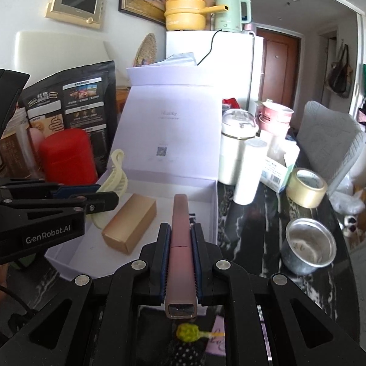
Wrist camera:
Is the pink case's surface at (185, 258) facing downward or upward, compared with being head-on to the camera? upward
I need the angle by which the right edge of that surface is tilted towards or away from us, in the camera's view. away from us by 2°
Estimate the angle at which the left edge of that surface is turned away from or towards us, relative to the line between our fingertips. towards us by 1°
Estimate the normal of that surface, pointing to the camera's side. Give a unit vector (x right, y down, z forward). [0.02, -0.91, -0.42]
